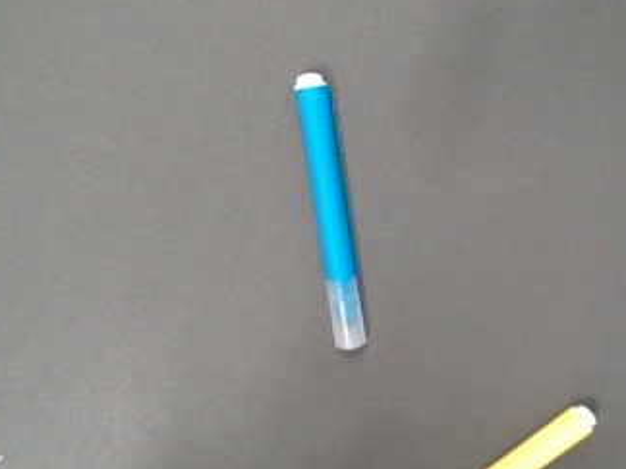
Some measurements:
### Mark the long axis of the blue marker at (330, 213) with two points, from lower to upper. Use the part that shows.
(352, 349) and (307, 73)

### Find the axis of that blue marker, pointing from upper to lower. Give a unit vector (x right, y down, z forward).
(0.16, 0.98, 0.14)

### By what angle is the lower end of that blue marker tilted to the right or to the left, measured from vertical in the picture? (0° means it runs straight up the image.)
9° to the right

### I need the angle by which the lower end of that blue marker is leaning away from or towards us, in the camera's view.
7° away from us

